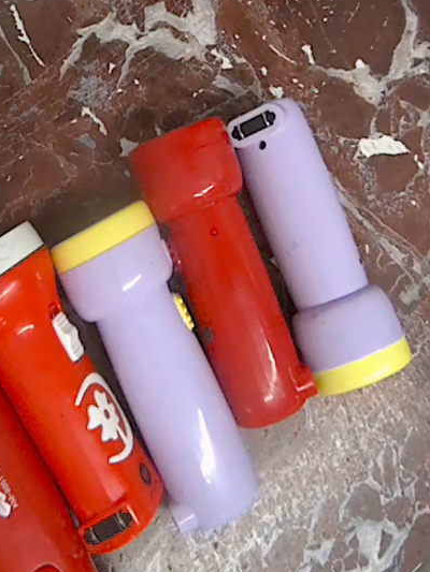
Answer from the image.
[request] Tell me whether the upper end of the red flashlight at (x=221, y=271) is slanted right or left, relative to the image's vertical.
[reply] Left
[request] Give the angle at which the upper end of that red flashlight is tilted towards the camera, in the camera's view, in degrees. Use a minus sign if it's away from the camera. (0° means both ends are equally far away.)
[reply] 8
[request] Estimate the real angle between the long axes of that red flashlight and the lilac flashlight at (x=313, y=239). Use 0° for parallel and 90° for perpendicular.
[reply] 9 degrees
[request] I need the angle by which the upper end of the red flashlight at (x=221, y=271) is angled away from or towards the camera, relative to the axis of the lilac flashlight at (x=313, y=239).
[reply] Towards the camera by 9 degrees
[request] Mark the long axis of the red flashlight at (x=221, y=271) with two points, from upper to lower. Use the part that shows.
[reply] (x=170, y=133) and (x=276, y=423)
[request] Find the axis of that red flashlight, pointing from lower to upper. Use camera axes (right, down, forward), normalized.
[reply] x=-0.36, y=-0.92, z=-0.14
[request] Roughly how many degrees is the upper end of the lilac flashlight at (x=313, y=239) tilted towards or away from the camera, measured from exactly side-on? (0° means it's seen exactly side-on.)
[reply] Away from the camera by 2 degrees
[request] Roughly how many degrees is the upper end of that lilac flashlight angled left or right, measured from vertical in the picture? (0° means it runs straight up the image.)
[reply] Left by 21 degrees
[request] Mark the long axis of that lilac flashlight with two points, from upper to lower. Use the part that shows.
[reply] (x=262, y=105) and (x=368, y=385)
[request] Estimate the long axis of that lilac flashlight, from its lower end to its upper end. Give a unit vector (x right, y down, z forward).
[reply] x=-0.34, y=-0.94, z=0.02
